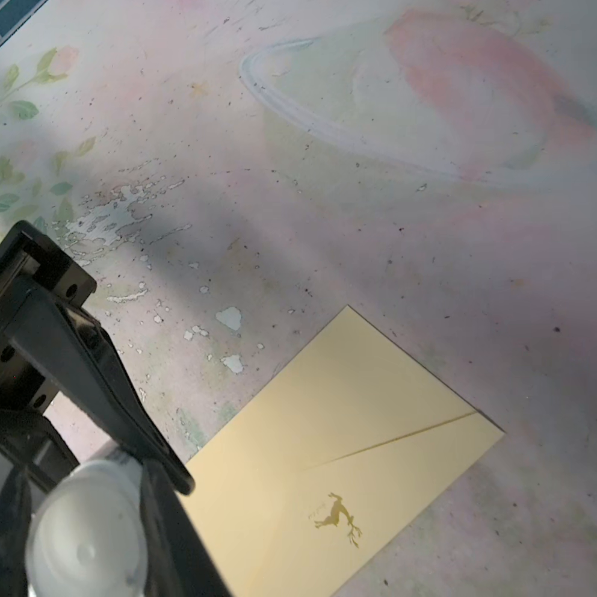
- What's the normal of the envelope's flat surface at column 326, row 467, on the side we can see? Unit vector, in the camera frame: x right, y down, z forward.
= [0.06, -0.25, -0.97]
